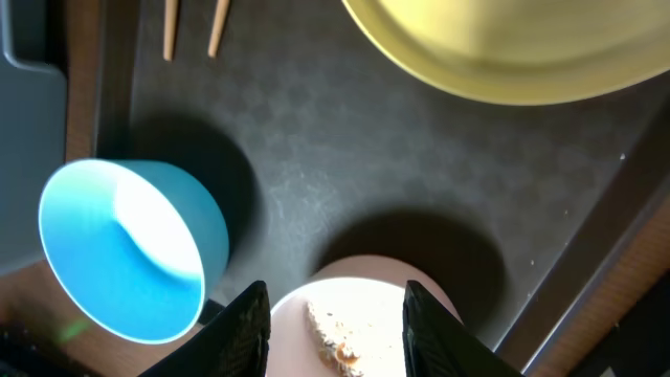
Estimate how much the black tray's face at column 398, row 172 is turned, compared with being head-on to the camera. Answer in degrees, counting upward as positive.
-14
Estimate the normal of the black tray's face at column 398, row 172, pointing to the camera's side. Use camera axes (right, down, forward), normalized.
x=-0.25, y=0.29, z=-0.92
